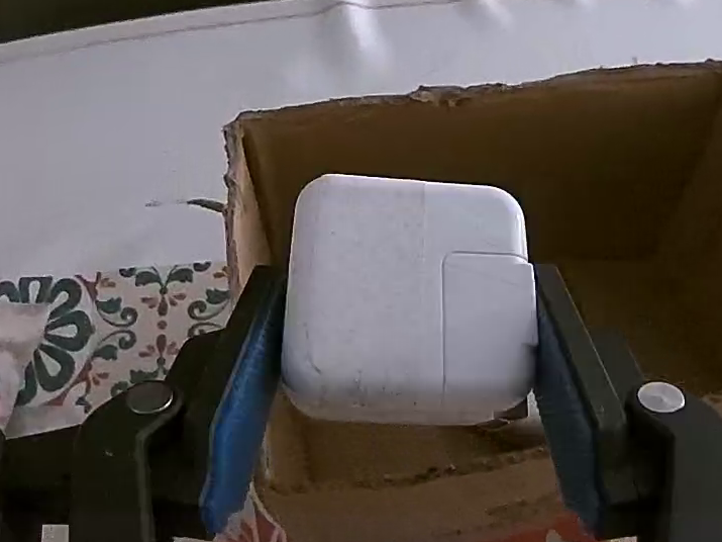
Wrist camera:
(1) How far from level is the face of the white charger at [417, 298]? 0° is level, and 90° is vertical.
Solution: 17°
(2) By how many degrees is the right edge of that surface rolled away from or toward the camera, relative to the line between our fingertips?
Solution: 5° away from the camera
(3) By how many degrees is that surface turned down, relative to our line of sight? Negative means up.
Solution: -15
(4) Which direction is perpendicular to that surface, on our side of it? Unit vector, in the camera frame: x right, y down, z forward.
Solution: (0.04, -0.31, -0.95)
